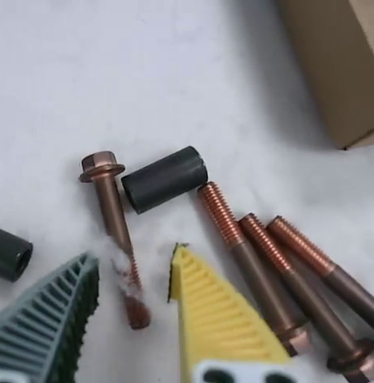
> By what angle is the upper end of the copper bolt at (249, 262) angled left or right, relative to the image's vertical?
30 degrees left
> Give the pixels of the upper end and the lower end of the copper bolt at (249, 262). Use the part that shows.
(205, 185) and (302, 353)
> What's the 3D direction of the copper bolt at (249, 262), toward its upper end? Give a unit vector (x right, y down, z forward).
x=-0.47, y=-0.86, z=0.22
